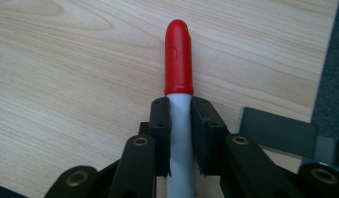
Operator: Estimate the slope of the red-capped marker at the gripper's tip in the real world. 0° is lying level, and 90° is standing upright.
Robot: 1°
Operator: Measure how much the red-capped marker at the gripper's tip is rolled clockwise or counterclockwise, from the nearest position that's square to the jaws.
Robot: counterclockwise by 1°
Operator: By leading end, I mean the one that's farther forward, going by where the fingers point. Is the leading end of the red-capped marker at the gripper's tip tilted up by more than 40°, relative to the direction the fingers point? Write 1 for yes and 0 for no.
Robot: 1
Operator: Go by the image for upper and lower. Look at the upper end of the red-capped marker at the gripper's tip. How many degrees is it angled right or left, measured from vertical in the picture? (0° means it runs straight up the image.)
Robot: left by 2°
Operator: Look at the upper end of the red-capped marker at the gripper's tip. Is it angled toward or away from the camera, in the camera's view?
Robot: away
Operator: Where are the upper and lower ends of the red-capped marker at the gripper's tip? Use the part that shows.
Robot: (177, 19) and (179, 95)
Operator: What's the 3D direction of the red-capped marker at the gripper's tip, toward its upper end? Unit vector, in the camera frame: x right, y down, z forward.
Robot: (-0.02, -0.99, 0.14)
